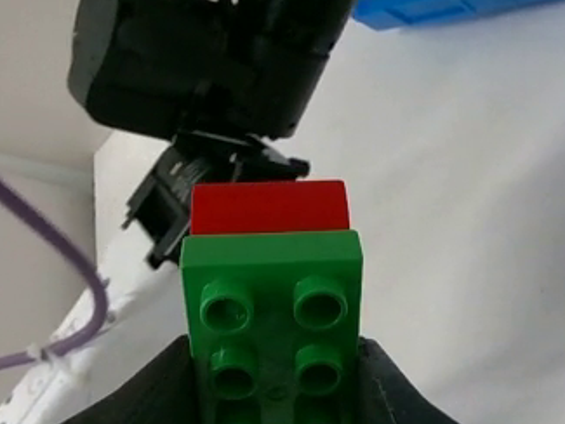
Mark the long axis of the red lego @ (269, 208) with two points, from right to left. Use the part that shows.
(348, 205) and (189, 210)
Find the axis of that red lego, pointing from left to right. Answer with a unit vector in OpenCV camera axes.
x=1.00, y=-0.03, z=0.02
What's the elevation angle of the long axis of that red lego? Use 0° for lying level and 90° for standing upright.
52°
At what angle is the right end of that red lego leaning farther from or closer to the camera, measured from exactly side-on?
0°
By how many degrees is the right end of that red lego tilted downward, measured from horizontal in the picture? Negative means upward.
-2
